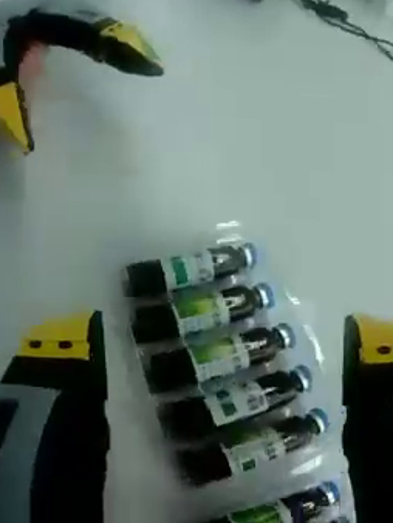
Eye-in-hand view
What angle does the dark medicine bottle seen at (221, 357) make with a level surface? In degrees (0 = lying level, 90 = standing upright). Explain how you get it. Ends: right (294, 333); left (146, 376)
Axis, left to right (right, down, forward): [0.96, -0.21, 0.21]
Up: [0.10, -0.43, -0.90]
Result: 0 deg
